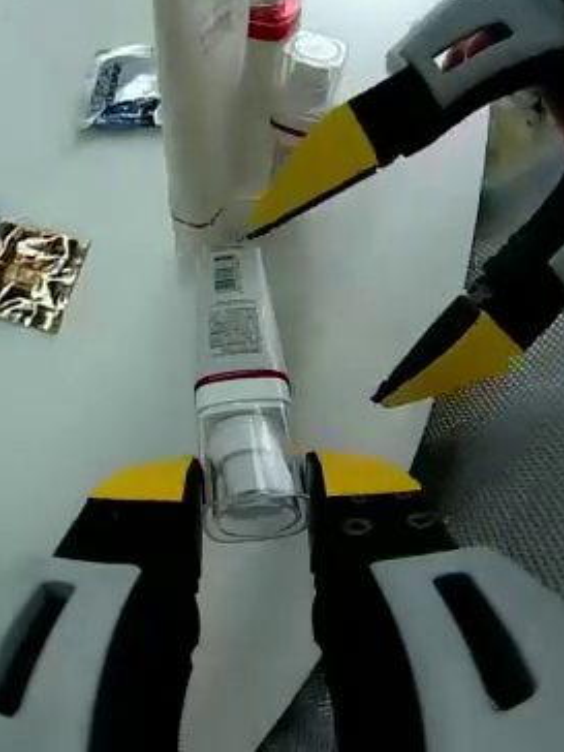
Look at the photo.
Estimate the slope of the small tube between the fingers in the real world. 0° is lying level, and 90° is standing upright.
24 degrees
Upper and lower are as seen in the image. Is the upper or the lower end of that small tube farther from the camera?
the upper end
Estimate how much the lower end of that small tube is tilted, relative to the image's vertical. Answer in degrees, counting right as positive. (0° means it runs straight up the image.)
5
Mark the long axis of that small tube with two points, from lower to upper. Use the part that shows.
[257, 539] and [231, 245]
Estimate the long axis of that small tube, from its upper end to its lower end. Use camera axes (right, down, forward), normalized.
[0.13, 0.78, -0.61]
